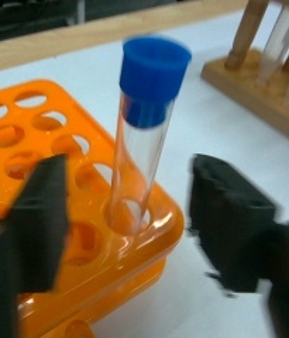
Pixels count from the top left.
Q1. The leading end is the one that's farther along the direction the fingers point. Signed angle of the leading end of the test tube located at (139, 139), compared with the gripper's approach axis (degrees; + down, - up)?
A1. 60

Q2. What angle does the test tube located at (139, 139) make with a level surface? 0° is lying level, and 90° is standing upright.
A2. 89°

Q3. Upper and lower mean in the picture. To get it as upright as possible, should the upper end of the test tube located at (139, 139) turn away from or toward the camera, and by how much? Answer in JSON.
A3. {"turn": "none", "degrees": 0}

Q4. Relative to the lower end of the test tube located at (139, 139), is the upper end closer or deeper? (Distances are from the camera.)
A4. Closer

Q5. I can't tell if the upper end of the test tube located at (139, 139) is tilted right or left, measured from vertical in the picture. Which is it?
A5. Right

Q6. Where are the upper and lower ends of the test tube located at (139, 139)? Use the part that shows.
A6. (159, 37) and (120, 234)

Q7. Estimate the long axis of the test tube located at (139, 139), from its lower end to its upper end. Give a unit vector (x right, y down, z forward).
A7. [0.16, -0.67, -0.72]

